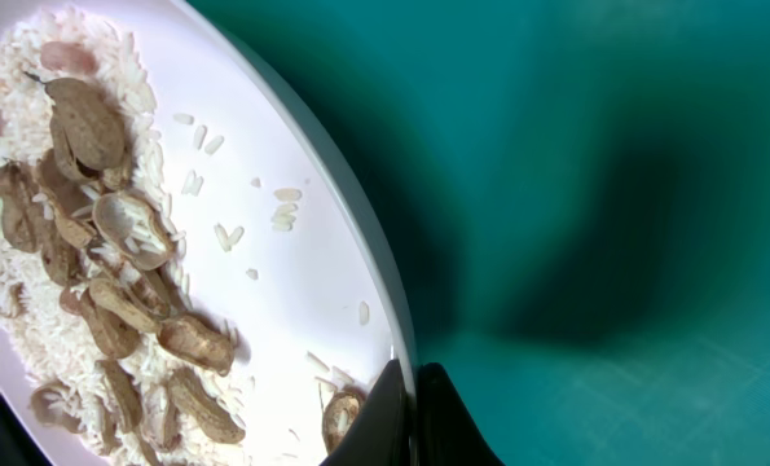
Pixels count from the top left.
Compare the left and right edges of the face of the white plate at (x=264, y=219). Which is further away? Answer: The left edge.
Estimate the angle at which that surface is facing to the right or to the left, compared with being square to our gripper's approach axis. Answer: To the left by 20 degrees.
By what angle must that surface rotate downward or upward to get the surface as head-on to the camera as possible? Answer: Turn it upward by 17 degrees.
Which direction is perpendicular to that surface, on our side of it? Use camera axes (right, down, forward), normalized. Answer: [-0.41, 0.25, -0.88]
